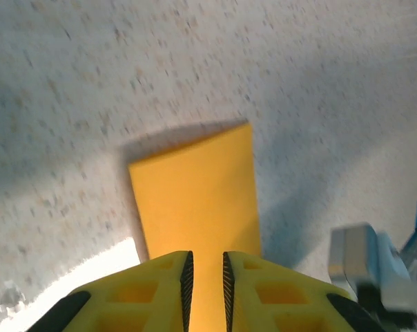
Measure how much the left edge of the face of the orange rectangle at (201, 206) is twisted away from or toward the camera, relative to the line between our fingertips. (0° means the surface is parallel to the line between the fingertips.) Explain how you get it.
Normal (right, down, forward): x=0.66, y=0.15, z=-0.73
Line between the fingertips: x=1.00, y=0.00, z=-0.01
Result: 42° toward the camera

